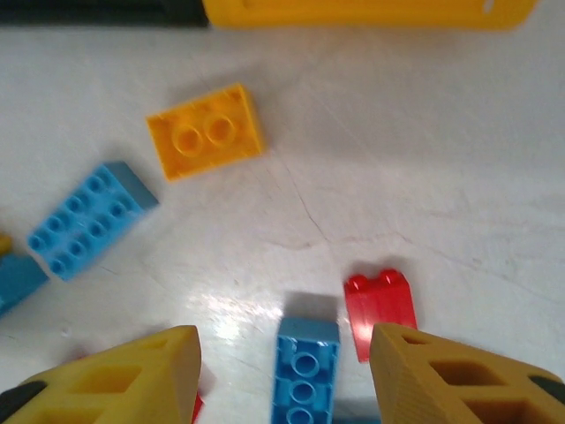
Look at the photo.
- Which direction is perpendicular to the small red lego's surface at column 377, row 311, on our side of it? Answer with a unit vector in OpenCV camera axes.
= (-0.12, 0.17, -0.98)
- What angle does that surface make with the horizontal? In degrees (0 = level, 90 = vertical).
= 1°
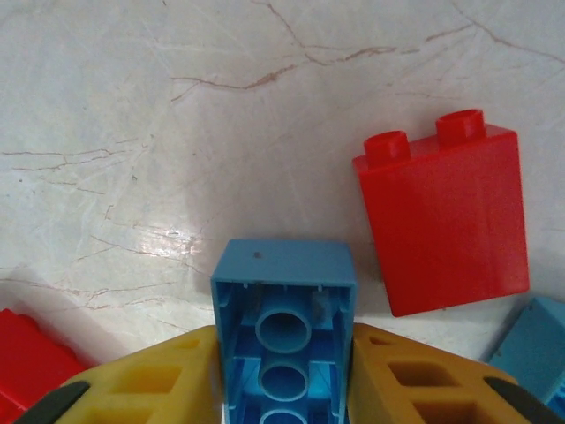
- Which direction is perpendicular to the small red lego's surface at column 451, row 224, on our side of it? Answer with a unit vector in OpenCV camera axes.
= (-0.09, 0.35, -0.93)
